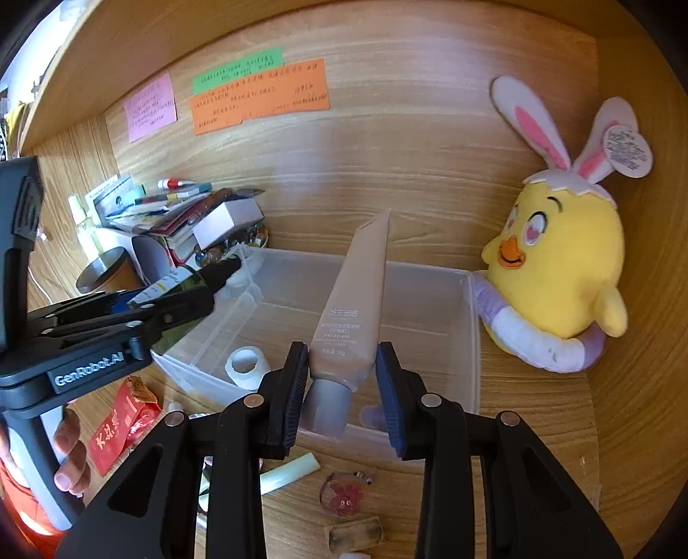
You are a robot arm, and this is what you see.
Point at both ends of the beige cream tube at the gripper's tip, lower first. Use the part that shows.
<319, 434> and <378, 207>
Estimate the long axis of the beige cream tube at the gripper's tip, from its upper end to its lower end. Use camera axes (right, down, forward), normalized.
x=-0.23, y=0.74, z=-0.63
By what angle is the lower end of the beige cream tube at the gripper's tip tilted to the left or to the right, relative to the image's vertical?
15 degrees left
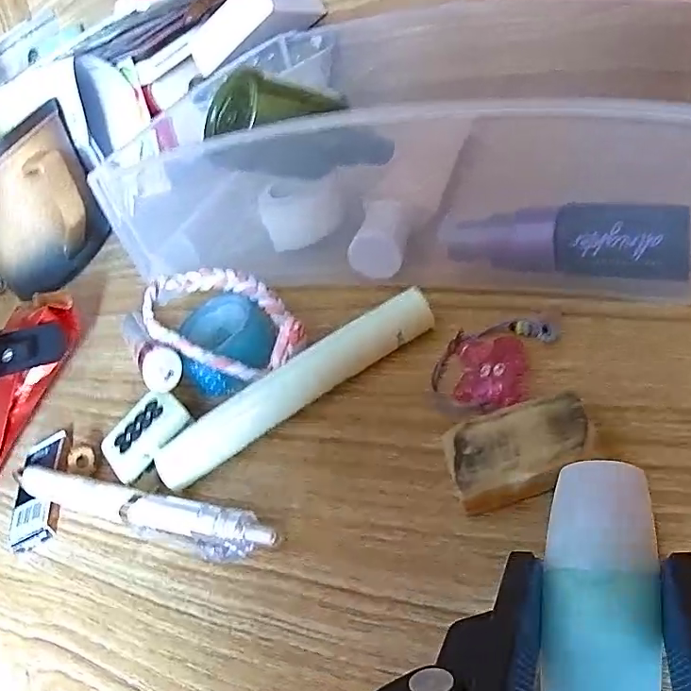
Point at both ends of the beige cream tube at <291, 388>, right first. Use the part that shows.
<427, 302> and <162, 482>
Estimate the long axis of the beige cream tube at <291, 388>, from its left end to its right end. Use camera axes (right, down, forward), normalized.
x=0.85, y=-0.52, z=0.10
